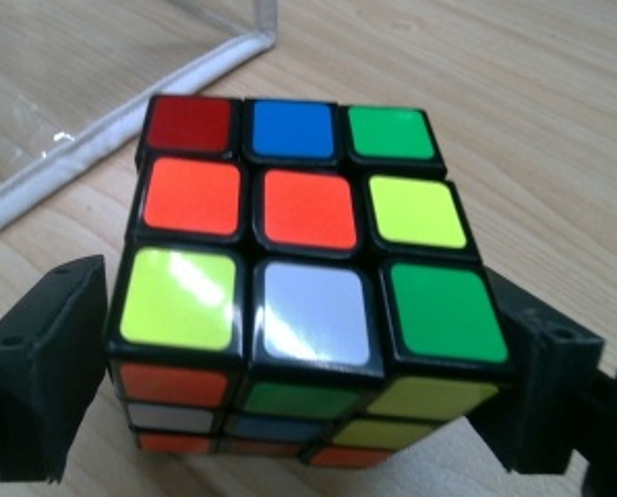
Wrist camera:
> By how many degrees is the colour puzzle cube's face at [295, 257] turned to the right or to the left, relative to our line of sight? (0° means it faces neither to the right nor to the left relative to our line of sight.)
14 deg right
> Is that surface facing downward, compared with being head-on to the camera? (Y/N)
N
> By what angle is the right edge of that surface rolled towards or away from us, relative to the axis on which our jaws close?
4 deg away
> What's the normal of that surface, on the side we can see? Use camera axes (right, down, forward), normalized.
[0.22, -0.57, -0.80]
